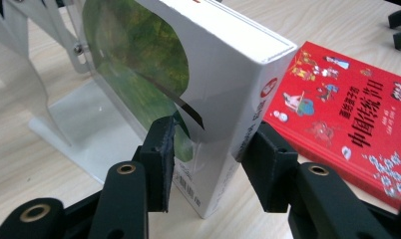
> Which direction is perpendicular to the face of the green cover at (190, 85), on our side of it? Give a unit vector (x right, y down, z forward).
x=-0.73, y=0.41, z=-0.55
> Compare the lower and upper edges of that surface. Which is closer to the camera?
upper
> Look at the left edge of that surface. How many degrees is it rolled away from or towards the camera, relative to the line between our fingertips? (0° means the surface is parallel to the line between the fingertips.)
49 degrees away
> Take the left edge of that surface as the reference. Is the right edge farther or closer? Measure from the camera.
closer
